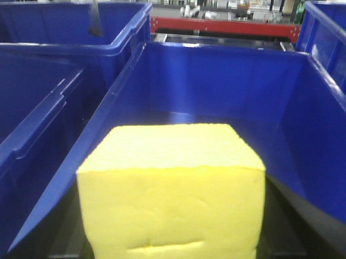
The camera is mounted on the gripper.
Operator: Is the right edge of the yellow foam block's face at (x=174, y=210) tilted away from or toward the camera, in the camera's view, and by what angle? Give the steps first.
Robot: Normal (right, down, forward): (0.08, 0.29, -0.95)
Result: Away from the camera by 6°.
